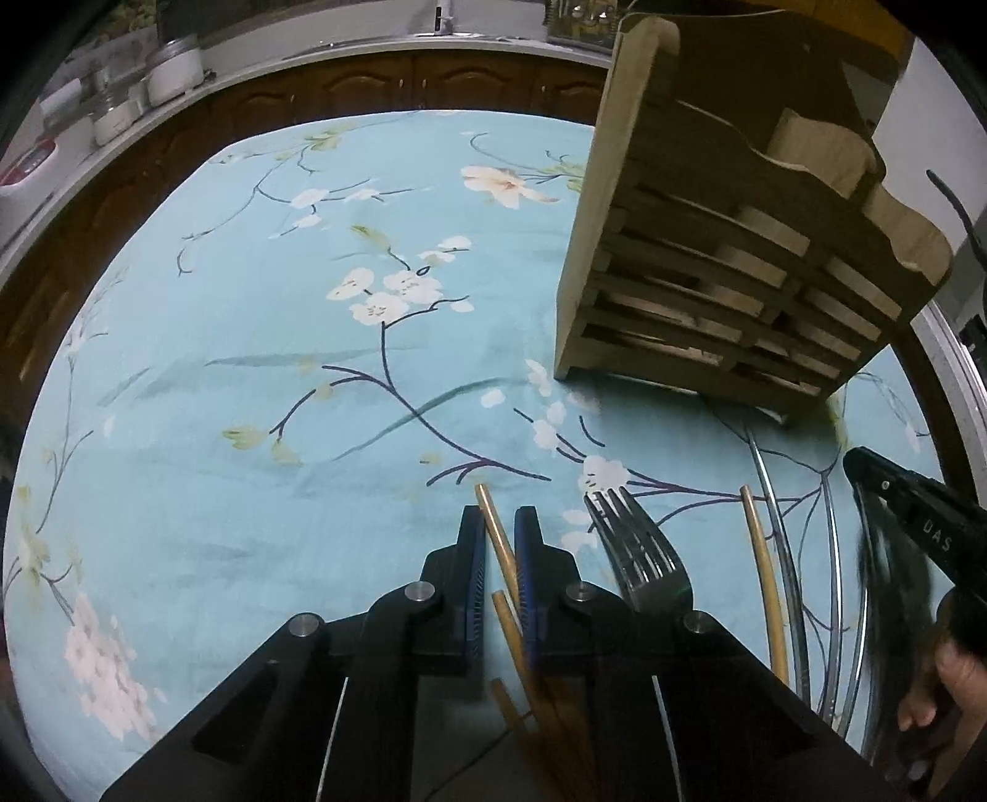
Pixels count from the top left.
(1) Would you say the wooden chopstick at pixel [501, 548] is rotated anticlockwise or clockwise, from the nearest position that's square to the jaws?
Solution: anticlockwise
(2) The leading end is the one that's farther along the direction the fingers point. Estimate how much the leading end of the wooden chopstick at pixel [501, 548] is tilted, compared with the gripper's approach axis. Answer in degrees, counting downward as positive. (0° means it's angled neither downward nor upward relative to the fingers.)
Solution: -49
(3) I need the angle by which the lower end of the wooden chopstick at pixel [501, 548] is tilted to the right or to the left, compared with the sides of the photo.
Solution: 18 deg to the right
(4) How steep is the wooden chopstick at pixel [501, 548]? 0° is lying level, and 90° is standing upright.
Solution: 1 deg
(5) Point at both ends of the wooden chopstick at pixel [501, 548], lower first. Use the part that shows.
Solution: [523, 613] and [481, 483]
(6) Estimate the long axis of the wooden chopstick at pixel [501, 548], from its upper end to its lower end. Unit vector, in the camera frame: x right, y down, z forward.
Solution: [0.29, 0.84, -0.46]
